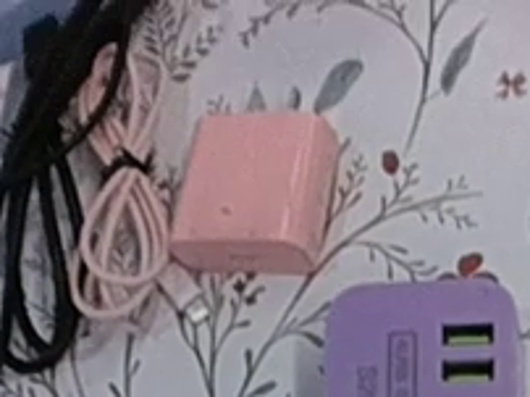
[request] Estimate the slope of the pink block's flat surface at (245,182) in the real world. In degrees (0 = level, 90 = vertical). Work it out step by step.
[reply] Normal (right, down, forward): (-0.27, -0.46, -0.85)
Up: (-0.32, -0.43, -0.84)
Result: 3°
